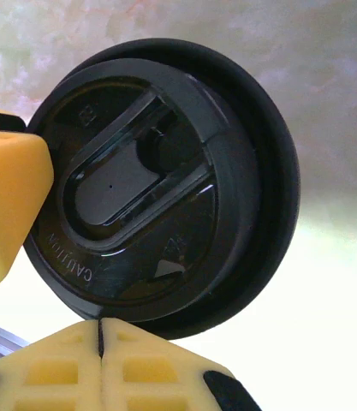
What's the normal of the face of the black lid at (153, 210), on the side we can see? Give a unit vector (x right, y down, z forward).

[-0.32, 0.08, -0.94]

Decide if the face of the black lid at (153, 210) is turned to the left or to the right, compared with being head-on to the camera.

To the left

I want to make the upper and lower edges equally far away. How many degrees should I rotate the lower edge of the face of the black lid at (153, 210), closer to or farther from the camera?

Turn it 6° closer to the camera

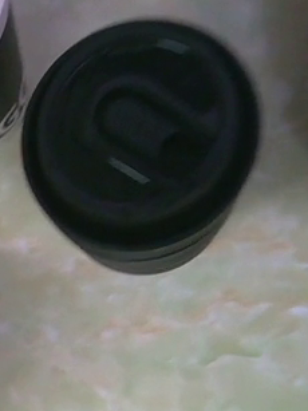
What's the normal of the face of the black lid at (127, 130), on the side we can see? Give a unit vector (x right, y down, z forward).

[-0.01, -0.22, -0.98]

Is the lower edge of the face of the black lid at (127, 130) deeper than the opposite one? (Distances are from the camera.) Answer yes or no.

No

